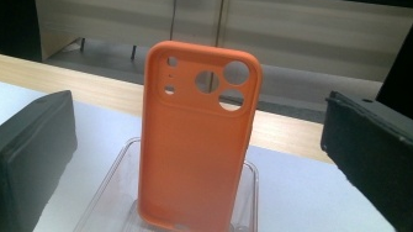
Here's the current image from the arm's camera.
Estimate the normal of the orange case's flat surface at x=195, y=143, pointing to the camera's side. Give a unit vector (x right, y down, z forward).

x=-0.12, y=0.39, z=-0.91

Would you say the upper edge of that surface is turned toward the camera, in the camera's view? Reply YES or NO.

YES

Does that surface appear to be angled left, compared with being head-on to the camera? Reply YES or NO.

YES

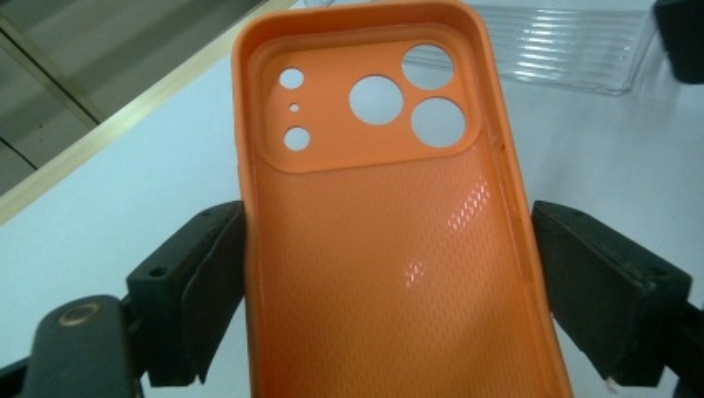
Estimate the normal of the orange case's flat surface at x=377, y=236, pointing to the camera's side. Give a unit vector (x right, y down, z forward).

x=-0.01, y=-0.23, z=-0.97

